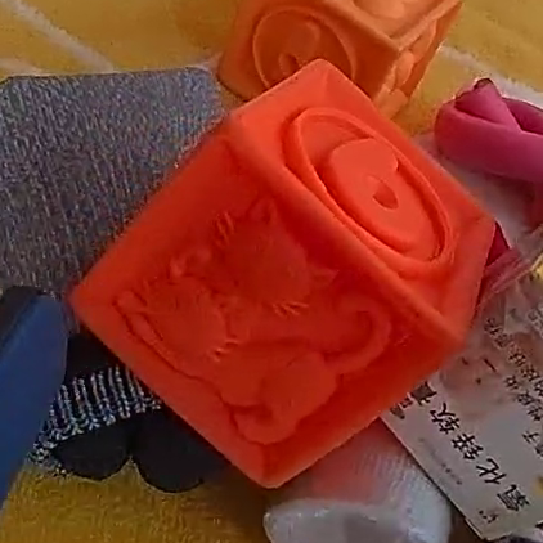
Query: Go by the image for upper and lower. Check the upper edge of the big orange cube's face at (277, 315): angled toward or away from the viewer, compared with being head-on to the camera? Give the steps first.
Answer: Normal (right, down, forward): x=-0.32, y=0.45, z=-0.84
Result: toward
